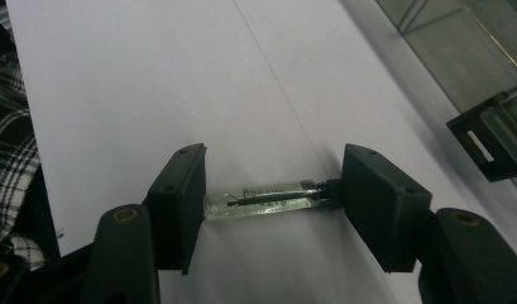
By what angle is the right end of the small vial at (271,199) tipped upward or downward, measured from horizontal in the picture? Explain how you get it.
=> Ends: right (341,191); left (204,207)
Result: up by 7°
